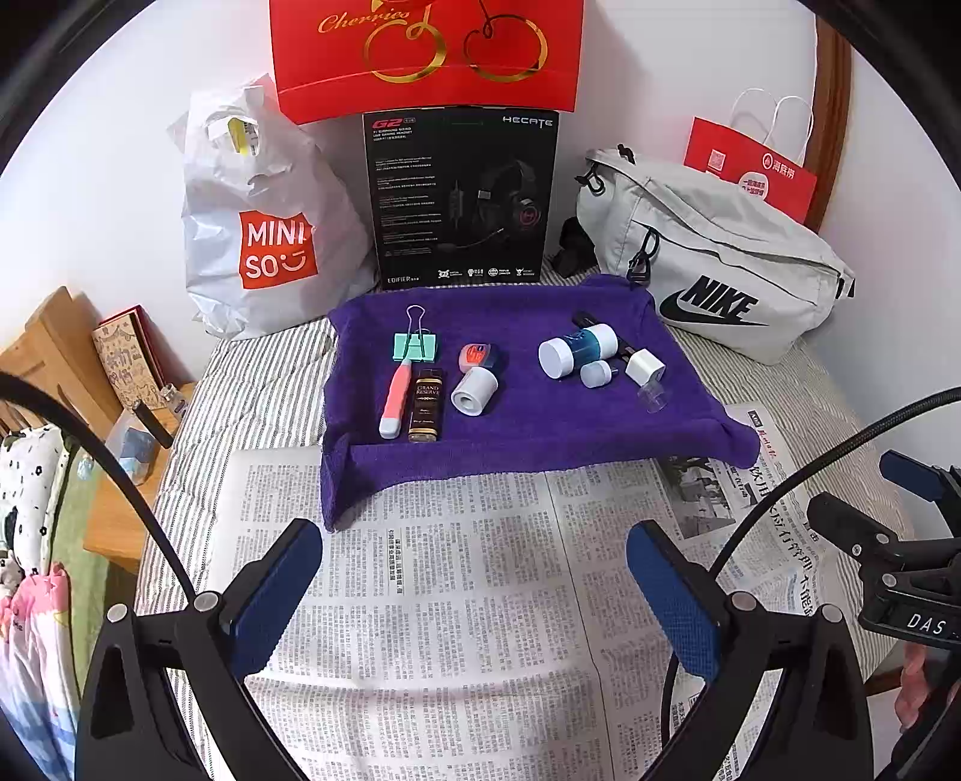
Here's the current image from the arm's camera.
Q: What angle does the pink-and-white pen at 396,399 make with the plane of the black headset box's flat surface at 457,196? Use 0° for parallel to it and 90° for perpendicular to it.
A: 79°
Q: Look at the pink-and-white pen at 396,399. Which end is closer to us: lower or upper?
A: lower
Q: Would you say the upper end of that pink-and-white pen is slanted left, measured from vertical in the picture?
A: no
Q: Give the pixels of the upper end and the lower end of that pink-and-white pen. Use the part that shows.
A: 407,359 and 386,439
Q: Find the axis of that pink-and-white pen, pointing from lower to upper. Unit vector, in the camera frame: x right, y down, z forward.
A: x=0.05, y=-0.73, z=0.68
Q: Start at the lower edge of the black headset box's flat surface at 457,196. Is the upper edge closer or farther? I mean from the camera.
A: closer
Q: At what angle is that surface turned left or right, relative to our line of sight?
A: right by 5°
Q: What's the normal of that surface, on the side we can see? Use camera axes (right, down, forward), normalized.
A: x=0.14, y=0.73, z=-0.67
